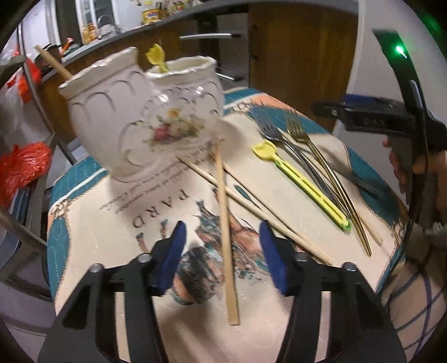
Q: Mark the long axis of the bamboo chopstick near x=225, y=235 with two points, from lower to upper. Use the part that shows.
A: x=233, y=325 and x=217, y=143
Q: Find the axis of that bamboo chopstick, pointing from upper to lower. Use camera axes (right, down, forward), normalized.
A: x=0.08, y=0.78, z=-0.62
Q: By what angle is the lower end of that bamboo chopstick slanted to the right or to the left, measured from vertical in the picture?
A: 5° to the right.
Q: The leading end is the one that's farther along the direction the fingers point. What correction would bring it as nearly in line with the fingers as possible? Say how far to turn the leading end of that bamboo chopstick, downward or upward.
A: Turn it 37° downward.
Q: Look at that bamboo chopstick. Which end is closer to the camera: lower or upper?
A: The lower end.
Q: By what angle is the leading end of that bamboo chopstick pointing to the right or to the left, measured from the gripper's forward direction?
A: 5° to the left.
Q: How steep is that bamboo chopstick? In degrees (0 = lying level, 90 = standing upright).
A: 0°.
